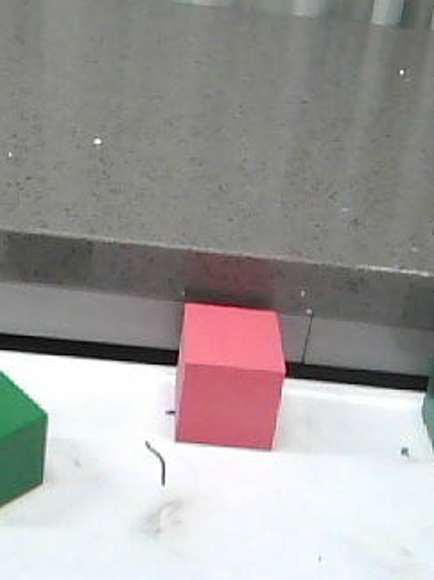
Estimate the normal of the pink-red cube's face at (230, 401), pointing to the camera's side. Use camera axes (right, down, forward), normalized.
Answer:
(0.03, 0.57, -0.82)
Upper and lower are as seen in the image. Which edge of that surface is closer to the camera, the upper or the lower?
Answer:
upper
